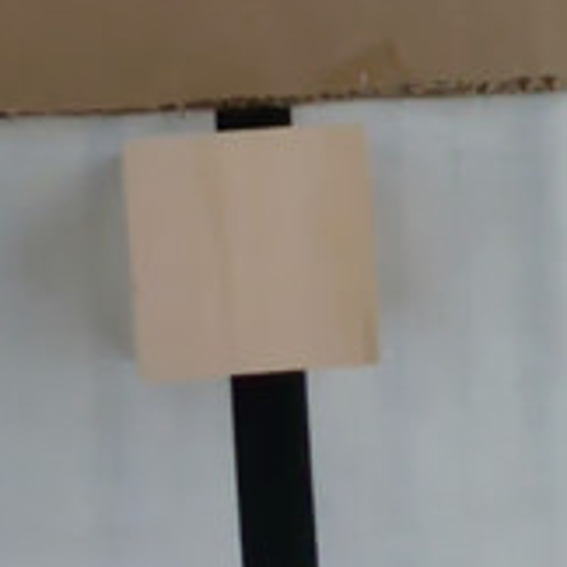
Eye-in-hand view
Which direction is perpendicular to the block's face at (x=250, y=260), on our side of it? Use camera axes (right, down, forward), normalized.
x=0.13, y=0.05, z=-0.99

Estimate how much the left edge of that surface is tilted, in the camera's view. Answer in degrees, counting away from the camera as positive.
-6

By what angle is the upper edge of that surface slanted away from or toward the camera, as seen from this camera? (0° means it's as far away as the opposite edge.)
toward by 2°

